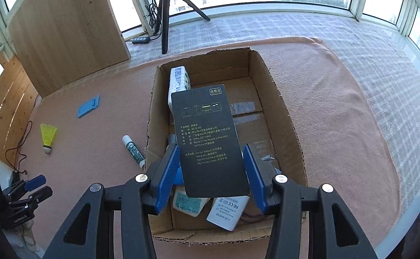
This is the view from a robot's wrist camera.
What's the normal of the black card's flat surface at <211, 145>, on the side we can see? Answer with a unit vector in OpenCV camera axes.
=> (-0.04, -0.28, -0.96)
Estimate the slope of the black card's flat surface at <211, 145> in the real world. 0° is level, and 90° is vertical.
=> 12 degrees
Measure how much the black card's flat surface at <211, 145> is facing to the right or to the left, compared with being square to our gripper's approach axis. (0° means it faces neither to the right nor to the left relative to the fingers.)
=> 3 degrees left
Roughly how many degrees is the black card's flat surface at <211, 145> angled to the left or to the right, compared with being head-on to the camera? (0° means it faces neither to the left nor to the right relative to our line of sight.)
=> 2 degrees left
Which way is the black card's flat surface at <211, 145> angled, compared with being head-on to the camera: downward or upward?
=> up
